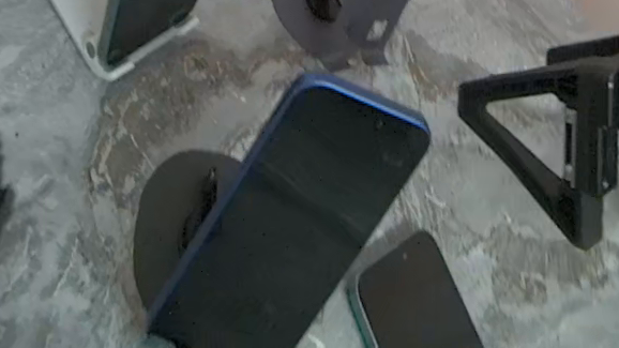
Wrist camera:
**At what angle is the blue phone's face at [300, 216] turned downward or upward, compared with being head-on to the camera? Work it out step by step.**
Normal (right, down, forward): x=0.12, y=0.71, z=-0.69
Result: Down by 48°.

